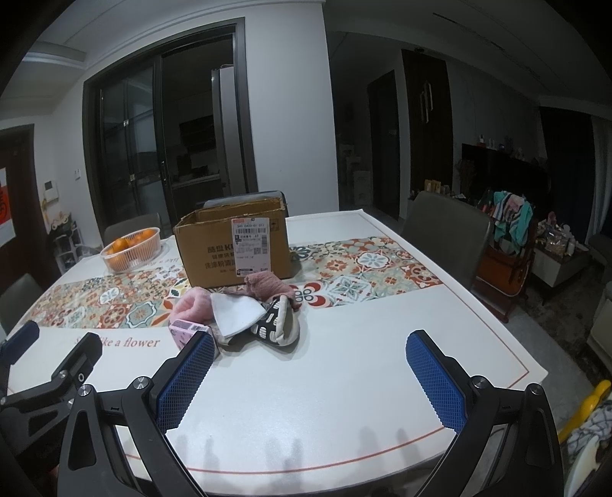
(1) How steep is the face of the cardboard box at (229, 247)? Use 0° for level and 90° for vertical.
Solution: 89°
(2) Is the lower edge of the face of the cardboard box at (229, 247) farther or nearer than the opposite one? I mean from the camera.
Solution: farther
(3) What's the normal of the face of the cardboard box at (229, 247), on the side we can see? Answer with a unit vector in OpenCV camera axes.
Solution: (0.12, 0.39, -0.91)
